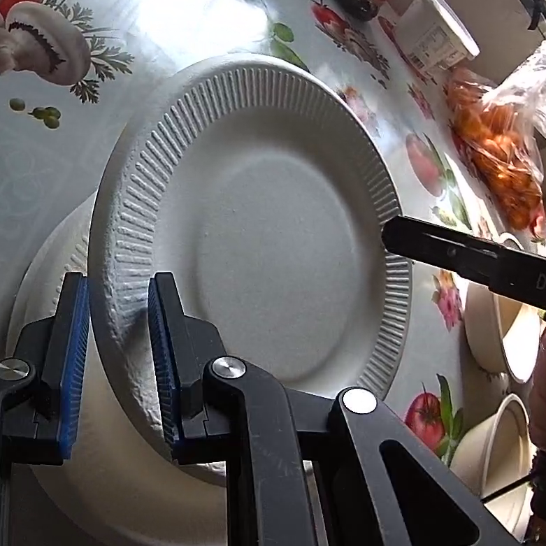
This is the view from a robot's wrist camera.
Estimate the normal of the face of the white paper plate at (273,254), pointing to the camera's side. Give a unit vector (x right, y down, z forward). (0.67, -0.13, -0.73)
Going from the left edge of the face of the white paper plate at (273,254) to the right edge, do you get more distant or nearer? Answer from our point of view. more distant
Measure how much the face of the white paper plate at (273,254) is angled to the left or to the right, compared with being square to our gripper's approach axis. 25 deg right
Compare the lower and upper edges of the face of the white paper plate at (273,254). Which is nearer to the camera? lower
